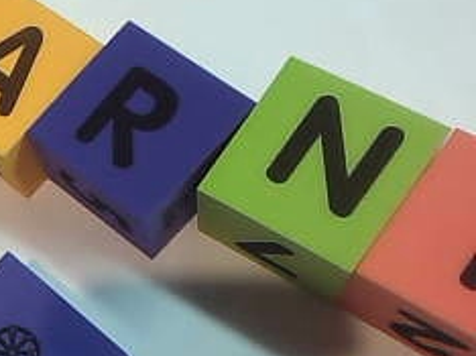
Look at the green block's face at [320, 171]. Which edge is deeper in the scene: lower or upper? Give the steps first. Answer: Normal (right, down, forward): (0.01, -0.30, -0.95)
Result: Upper.
